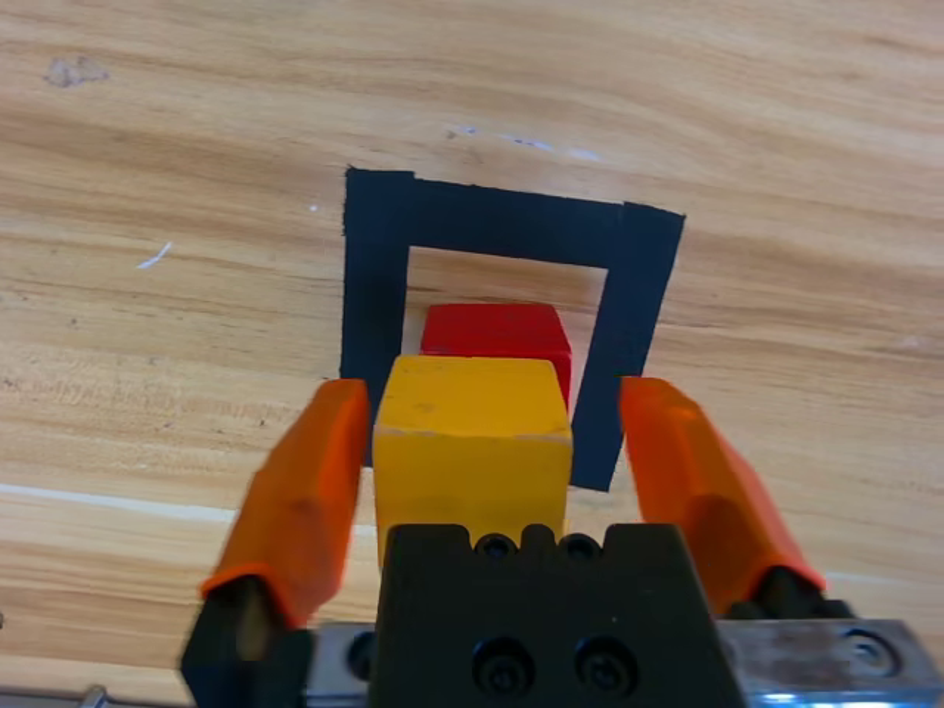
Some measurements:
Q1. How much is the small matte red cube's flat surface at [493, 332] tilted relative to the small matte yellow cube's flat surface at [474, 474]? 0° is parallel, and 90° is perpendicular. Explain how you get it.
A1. Normal (right, down, forward): (-0.02, -0.92, -0.39)
Other normal: (-0.01, 0.36, -0.93)
Result: 88°

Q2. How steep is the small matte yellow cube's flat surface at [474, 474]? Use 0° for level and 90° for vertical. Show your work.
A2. Normal (right, down, forward): (-0.01, 0.36, -0.93)
Up: (0.00, 0.38, -0.92)
Result: 2°

